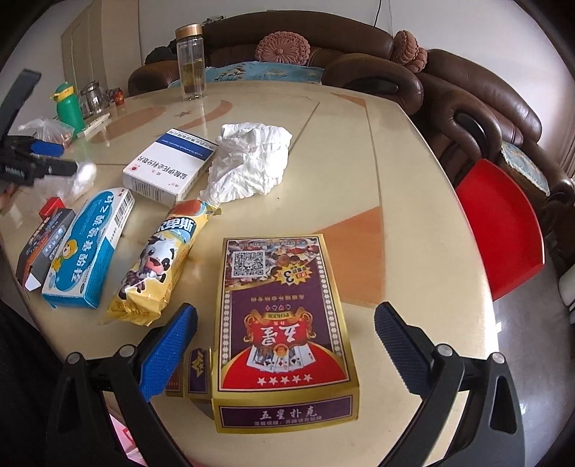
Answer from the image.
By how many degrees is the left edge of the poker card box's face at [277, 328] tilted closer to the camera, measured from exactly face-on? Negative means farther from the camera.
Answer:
2
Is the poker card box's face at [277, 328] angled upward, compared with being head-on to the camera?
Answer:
yes
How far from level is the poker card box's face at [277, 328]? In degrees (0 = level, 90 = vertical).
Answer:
3 degrees
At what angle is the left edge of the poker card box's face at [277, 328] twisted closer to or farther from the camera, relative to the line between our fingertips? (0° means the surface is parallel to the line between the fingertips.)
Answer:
closer by 3 degrees
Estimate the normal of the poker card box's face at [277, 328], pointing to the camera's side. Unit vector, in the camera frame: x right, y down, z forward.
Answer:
[0.06, -0.69, -0.72]
